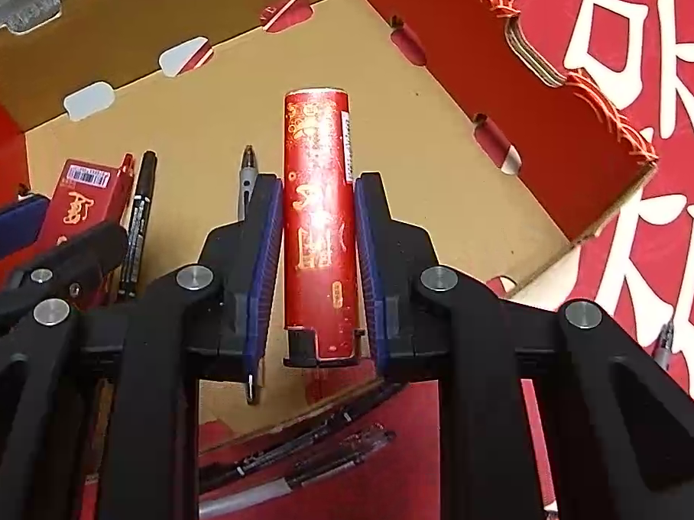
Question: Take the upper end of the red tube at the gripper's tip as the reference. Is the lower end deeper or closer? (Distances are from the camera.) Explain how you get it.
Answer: Ends: lower (327, 367); upper (314, 89)
Axis, upper to lower (right, down, forward): [0.06, 0.99, -0.15]
Result: Closer.

